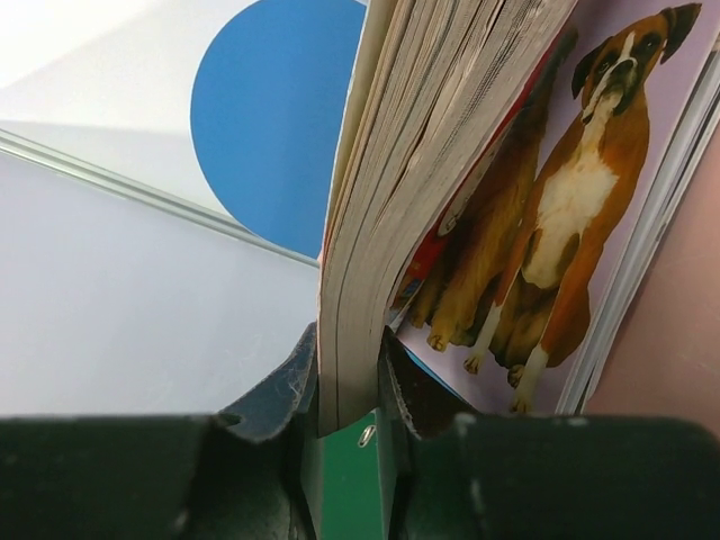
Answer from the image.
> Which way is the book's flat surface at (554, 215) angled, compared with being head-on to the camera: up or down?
up
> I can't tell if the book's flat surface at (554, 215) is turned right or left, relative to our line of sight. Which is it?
left
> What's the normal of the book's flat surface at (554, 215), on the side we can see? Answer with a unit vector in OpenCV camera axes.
[-0.90, -0.31, -0.30]
